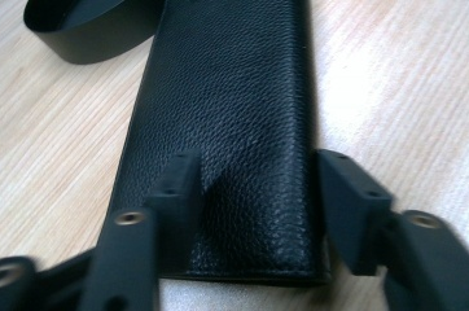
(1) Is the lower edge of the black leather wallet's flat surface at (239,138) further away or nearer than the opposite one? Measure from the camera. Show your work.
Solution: Normal (right, down, forward): [-0.35, -0.44, -0.83]
Result: Nearer.
